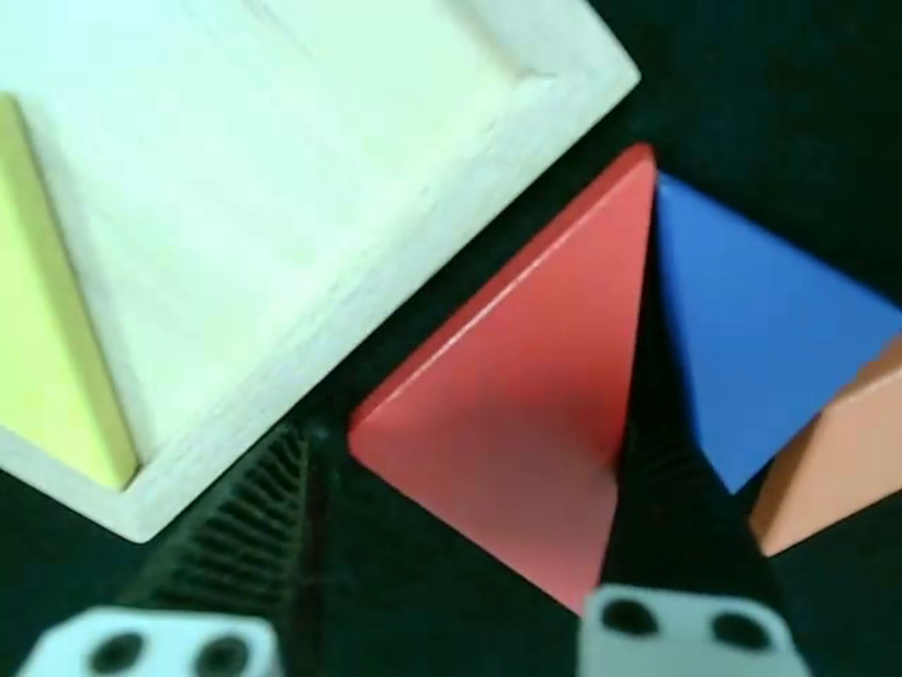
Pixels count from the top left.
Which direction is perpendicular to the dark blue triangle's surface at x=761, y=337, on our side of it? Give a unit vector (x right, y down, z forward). x=-0.03, y=0.47, z=-0.88
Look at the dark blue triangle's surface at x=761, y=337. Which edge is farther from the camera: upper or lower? the lower edge
